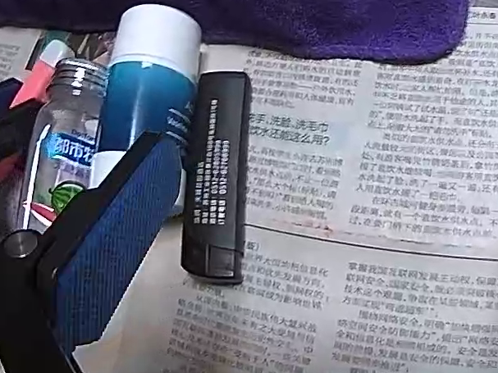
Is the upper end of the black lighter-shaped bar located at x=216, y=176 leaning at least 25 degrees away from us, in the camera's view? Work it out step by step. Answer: Ends: upper x=226, y=69; lower x=212, y=283
Axis, lower to upper (right, down, forward): (0.06, -0.96, 0.26)
Result: no
